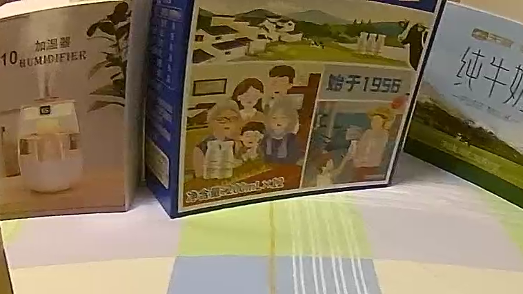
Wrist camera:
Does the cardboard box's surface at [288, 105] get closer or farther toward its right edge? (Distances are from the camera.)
farther
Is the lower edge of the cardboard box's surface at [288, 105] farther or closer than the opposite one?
farther
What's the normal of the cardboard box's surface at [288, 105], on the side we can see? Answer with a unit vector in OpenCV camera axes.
x=0.42, y=0.34, z=-0.84
